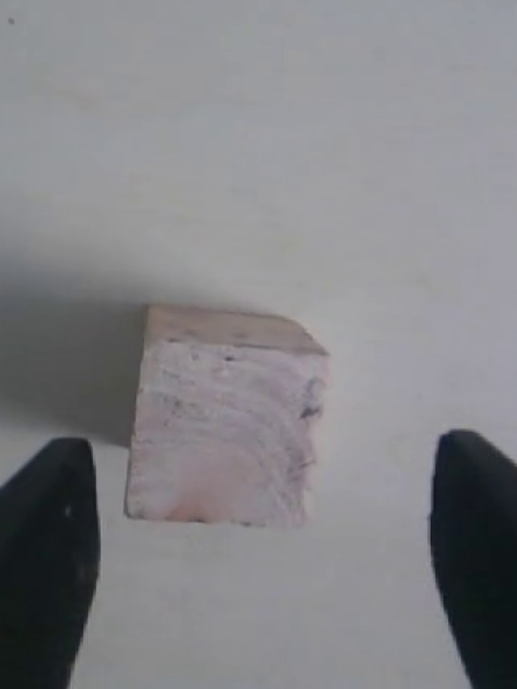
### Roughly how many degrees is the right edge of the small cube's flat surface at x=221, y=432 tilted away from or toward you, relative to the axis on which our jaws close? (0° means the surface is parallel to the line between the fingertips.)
6 degrees away from me

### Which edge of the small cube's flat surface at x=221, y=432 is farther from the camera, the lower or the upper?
the lower edge

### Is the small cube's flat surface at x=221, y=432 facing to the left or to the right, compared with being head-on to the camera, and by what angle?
5 degrees to the right

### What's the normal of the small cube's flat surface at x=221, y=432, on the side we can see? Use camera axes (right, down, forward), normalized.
x=0.13, y=0.16, z=-0.98

